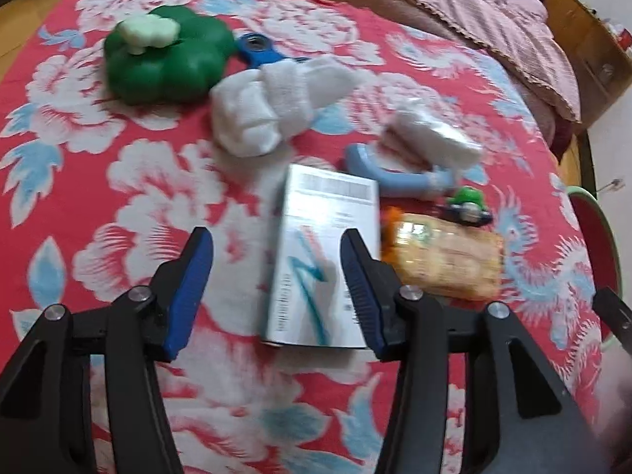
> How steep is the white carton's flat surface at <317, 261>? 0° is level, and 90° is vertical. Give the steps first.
Normal (right, down, forward): [0.30, -0.31, -0.90]
Up: [0.30, -0.32, -0.90]
Result: 1 degree.
